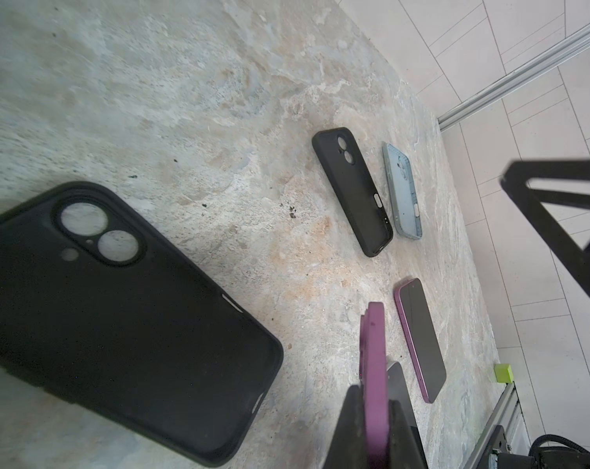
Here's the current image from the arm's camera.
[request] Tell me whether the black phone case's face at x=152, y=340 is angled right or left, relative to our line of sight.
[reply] Right
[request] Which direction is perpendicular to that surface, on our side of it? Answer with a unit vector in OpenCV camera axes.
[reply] (0.60, -0.30, -0.74)
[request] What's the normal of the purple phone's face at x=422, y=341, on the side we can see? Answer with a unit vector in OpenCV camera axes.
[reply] (0.60, -0.29, -0.75)
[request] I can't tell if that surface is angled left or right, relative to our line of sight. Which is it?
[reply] Right
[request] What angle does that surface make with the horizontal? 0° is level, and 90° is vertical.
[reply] 1 degree
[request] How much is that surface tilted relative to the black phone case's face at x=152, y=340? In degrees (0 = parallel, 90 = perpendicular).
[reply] 1 degree
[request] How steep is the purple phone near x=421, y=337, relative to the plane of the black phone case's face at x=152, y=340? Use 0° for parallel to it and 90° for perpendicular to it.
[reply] 1 degree
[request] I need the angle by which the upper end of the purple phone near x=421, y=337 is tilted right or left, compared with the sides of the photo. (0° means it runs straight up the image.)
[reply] 15 degrees left
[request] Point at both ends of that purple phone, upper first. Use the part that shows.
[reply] x=406, y=281 and x=438, y=401
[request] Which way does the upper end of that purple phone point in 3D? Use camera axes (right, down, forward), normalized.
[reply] (-0.24, -0.95, 0.17)
